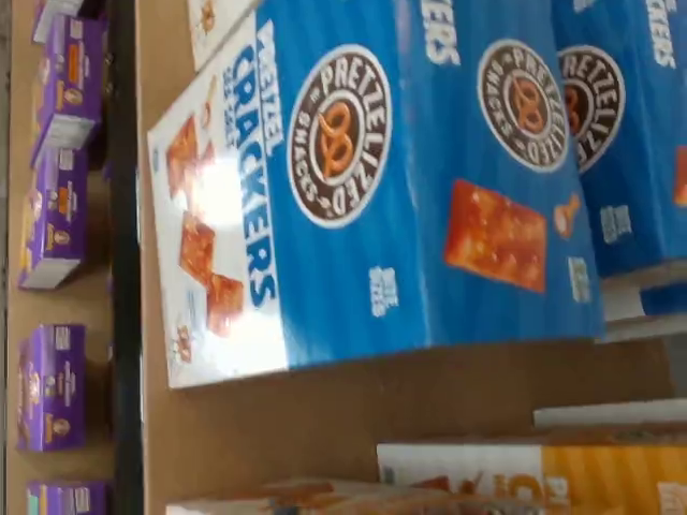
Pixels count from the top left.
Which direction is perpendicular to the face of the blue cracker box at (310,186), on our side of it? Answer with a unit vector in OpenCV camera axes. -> x=-0.82, y=-0.04, z=-0.57
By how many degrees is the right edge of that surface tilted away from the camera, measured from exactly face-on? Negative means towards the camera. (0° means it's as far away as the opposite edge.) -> -58
